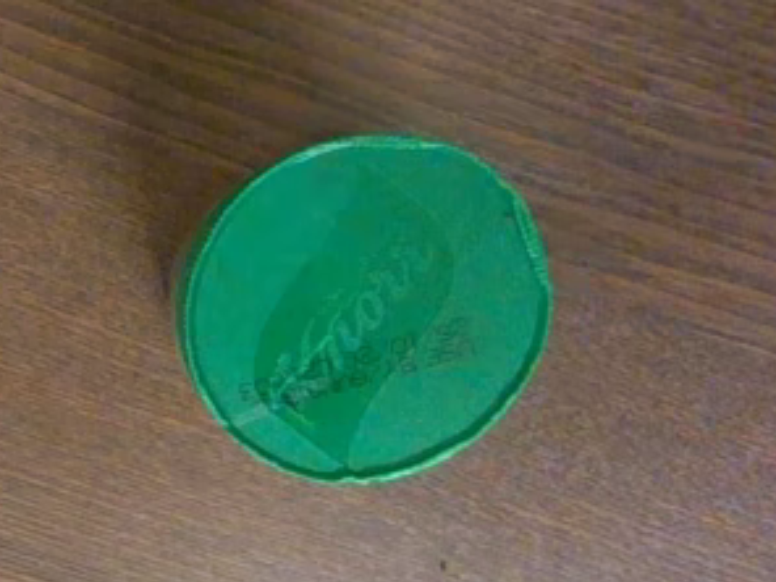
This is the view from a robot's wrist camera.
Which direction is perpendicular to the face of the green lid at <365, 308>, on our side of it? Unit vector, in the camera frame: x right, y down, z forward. (0.24, 0.08, -0.97)
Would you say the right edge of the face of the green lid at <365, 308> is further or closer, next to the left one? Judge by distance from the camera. Further
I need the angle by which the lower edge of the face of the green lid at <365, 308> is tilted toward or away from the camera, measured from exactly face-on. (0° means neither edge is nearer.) Away from the camera by 6 degrees
